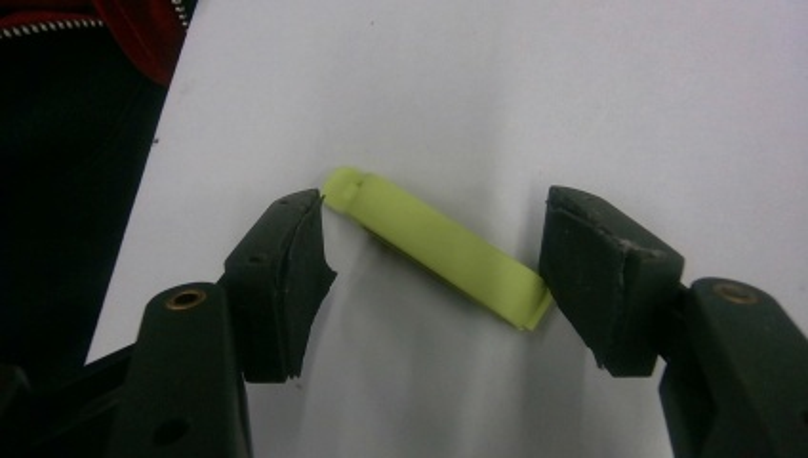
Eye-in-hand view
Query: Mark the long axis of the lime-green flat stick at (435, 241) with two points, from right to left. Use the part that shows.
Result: (545, 313) and (331, 173)
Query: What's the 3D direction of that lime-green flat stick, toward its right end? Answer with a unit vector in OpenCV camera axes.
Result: [0.81, 0.53, -0.24]
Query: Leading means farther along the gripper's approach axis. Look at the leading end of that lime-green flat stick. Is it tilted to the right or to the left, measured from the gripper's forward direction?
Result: To the left.
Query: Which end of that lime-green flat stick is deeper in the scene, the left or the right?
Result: The left end.
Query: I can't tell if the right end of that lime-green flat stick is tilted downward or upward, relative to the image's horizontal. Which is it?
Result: Downward.
